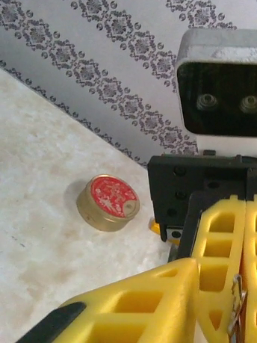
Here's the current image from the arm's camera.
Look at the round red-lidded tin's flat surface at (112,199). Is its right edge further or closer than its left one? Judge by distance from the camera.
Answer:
Further
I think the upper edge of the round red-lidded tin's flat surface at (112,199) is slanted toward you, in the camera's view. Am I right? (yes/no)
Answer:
No
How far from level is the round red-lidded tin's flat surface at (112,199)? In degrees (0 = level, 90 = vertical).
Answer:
0°
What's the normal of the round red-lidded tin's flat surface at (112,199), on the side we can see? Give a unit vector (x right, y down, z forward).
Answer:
x=0.52, y=-0.64, z=-0.57
